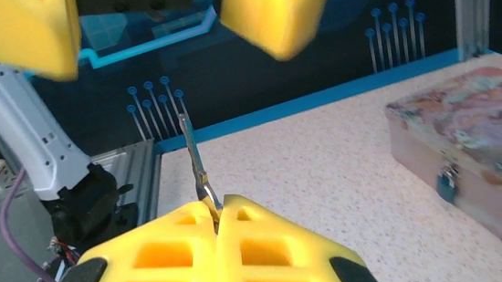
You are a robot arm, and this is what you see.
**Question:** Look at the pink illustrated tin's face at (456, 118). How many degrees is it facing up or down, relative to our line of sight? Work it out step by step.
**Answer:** Normal (right, down, forward): (-0.24, -0.80, -0.55)
Result: 57° up

